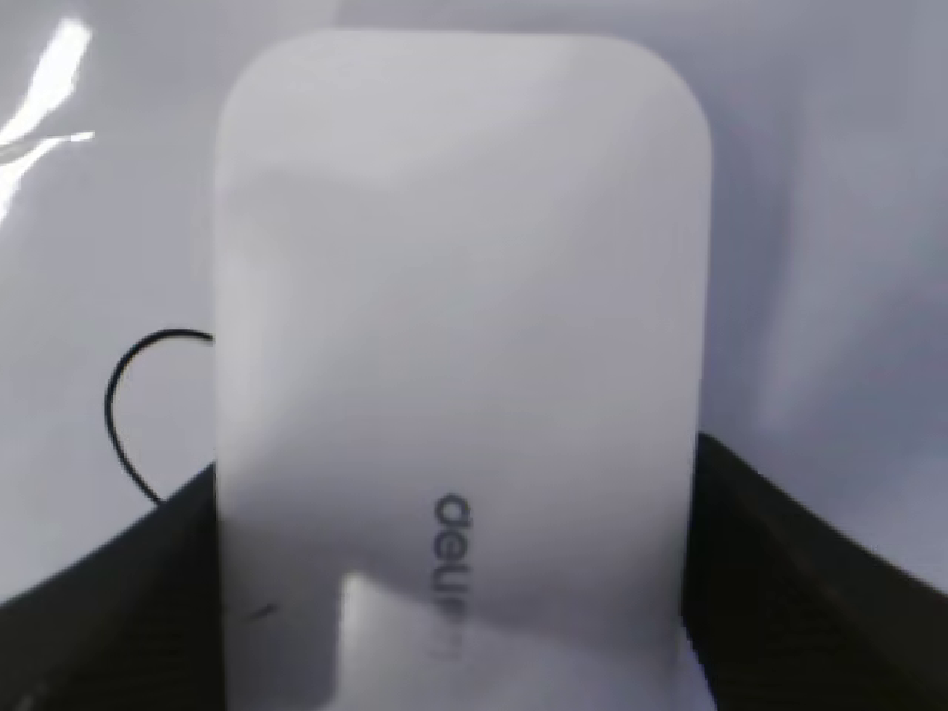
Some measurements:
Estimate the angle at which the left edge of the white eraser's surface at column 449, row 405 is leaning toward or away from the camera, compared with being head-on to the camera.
0°
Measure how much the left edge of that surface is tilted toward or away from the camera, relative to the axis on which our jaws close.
0°
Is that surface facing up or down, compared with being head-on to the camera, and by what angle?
13° down
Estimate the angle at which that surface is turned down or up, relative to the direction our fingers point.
18° up
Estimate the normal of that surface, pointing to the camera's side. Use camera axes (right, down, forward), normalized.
x=0.03, y=0.15, z=-0.99
